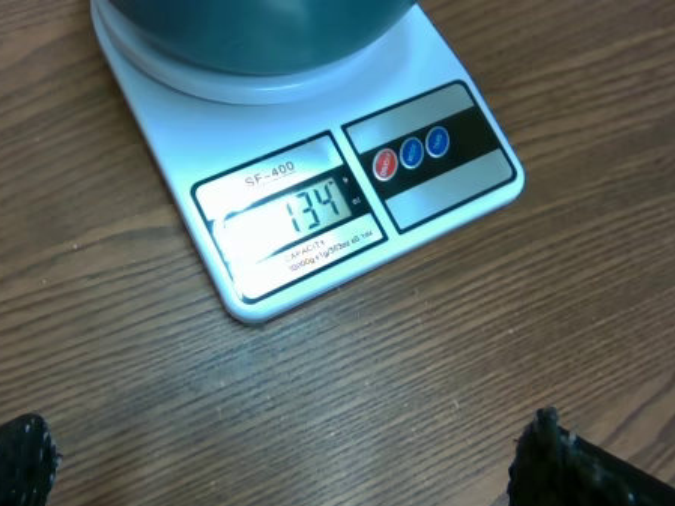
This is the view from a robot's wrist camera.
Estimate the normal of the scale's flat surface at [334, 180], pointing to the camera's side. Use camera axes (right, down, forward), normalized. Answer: [0.22, -0.26, -0.94]
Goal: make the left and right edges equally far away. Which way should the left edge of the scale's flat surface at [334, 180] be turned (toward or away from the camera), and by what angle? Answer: turn it away from the camera by 13 degrees
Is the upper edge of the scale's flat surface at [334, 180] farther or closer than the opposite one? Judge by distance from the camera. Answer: farther
